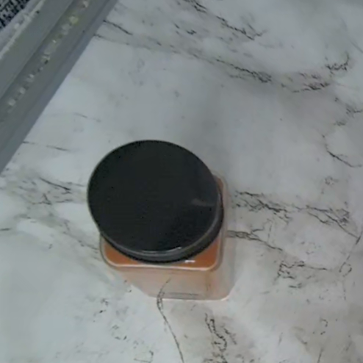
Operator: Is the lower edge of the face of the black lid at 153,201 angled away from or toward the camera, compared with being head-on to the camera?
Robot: toward the camera
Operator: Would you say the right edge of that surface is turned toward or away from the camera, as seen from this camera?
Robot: toward the camera
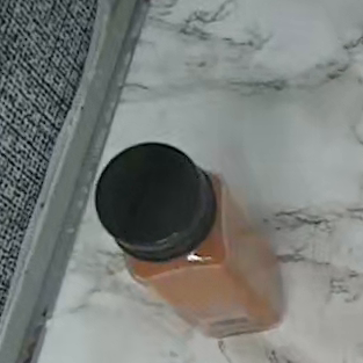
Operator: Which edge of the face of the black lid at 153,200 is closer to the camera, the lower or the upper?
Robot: the lower edge
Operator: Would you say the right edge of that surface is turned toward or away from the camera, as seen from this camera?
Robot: toward the camera
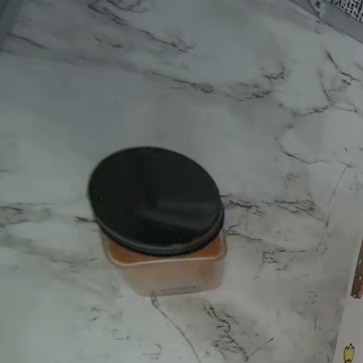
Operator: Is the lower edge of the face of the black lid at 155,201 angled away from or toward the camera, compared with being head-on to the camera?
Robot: toward the camera
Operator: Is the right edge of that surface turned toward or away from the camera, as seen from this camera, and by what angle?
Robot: 3 deg toward the camera
